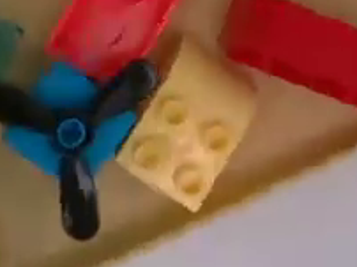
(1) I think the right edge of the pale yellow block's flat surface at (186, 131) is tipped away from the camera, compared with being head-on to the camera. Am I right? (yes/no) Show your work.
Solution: Normal (right, down, forward): (0.25, 0.09, -0.96)
Result: Yes
